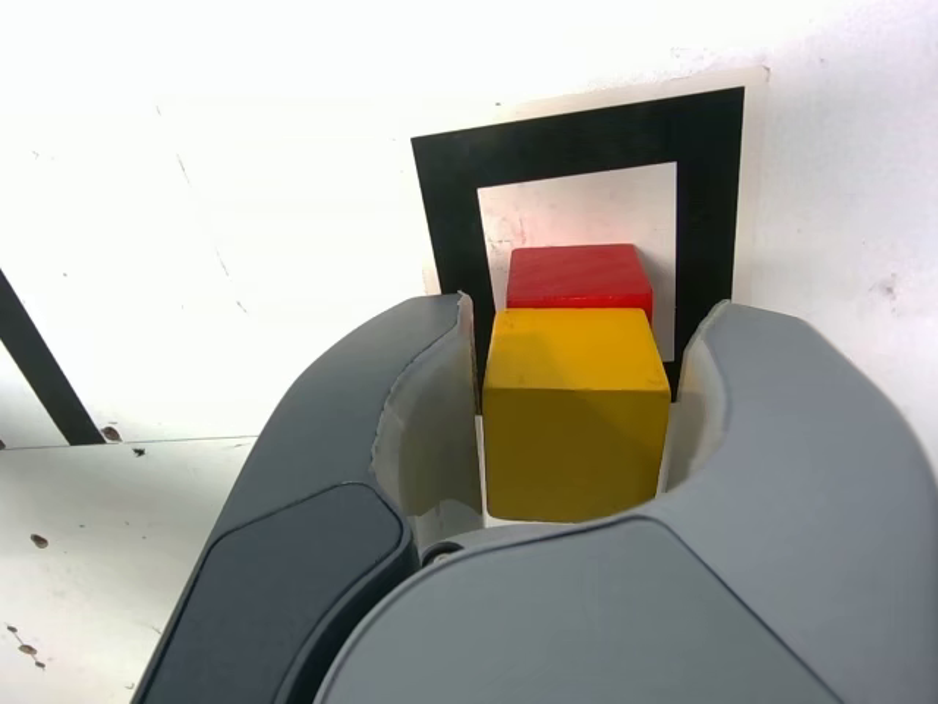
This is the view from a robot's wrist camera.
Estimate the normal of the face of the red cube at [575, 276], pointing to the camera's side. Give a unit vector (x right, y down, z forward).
(-0.08, -0.87, -0.48)
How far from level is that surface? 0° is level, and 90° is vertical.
89 deg
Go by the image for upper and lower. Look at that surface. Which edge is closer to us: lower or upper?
Lower
